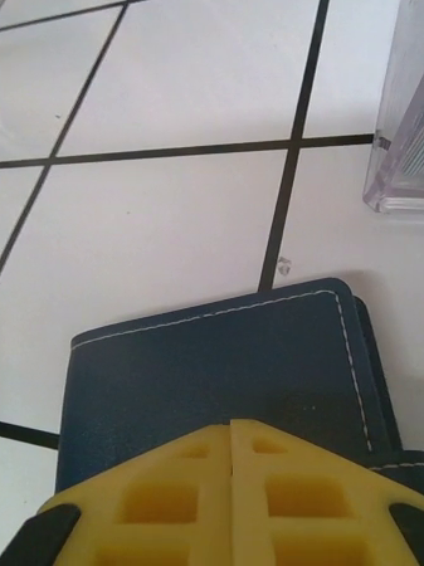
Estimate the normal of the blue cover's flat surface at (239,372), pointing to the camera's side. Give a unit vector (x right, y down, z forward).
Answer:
[-0.39, -0.46, -0.80]
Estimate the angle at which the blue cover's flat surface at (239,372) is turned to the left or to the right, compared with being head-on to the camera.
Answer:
To the left by 21°
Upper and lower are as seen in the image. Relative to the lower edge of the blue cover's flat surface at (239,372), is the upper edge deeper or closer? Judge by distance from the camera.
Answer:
Deeper
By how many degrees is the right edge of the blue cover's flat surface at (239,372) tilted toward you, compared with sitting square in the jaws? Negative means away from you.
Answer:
20
